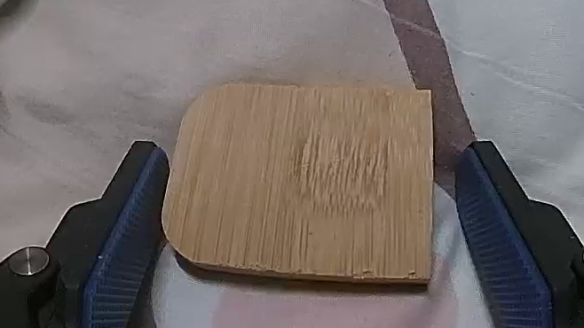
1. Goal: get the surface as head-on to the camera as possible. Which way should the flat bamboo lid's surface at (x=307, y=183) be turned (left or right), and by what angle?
turn it 6° right
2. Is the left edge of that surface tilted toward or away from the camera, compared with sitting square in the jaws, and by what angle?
5° away from the camera
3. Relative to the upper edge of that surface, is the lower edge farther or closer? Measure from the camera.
closer
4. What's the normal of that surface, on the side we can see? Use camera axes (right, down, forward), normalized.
x=-0.12, y=-0.43, z=-0.90
